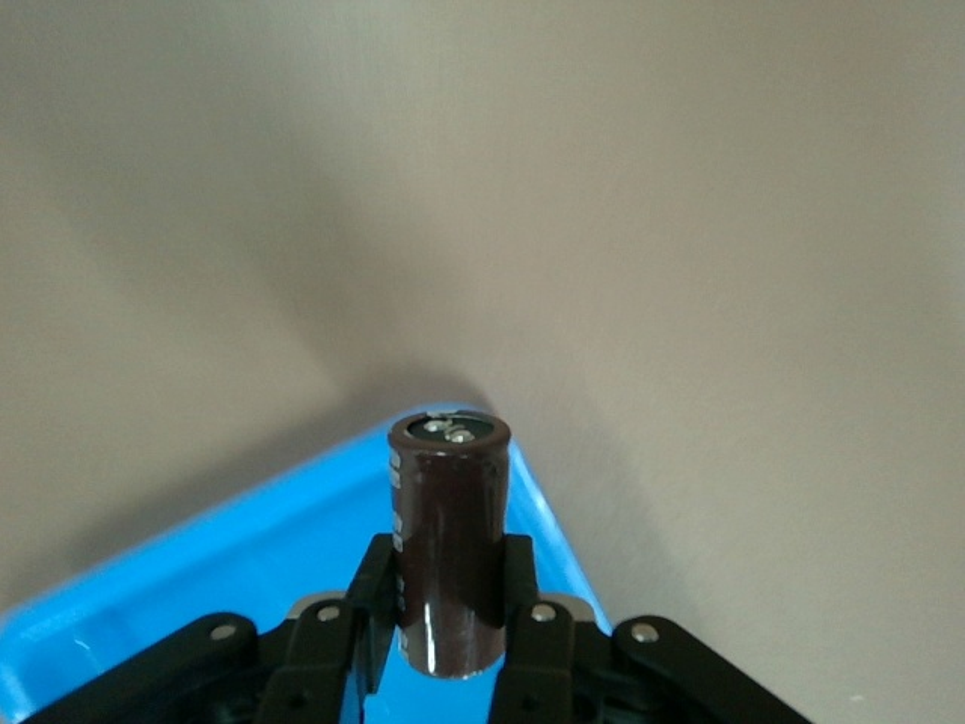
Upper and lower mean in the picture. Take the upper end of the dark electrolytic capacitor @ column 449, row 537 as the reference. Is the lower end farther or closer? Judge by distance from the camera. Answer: Farther.
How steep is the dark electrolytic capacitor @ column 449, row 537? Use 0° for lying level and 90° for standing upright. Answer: 2 degrees.
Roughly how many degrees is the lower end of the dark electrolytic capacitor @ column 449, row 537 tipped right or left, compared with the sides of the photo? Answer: 0 degrees.
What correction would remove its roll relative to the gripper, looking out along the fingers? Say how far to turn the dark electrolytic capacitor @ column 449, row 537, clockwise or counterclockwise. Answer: Turn it 2 degrees counterclockwise.
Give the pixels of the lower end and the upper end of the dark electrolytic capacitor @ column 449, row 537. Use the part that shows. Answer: column 451, row 677 and column 448, row 411
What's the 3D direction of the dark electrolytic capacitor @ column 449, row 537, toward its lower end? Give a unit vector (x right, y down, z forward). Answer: x=-0.01, y=0.98, z=0.21
